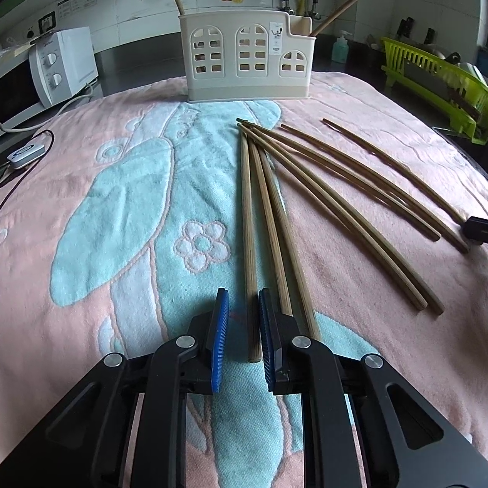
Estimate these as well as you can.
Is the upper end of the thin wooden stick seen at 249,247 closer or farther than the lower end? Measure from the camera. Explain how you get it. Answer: Ends: upper 244,132; lower 254,362
Axis, lower to upper (right, down, forward): [-0.02, -0.83, 0.56]
Result: farther
